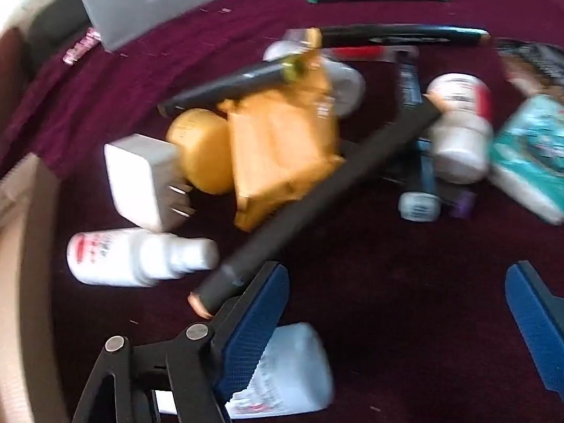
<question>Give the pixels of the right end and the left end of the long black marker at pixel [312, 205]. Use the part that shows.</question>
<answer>[437, 106] and [192, 307]</answer>
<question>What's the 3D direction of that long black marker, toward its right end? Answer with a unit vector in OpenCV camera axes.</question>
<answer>[0.77, -0.63, -0.05]</answer>
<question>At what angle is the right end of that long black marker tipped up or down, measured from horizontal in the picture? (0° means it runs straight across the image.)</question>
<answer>40° up</answer>
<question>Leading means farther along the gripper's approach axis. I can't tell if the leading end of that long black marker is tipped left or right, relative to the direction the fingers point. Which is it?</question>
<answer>right</answer>
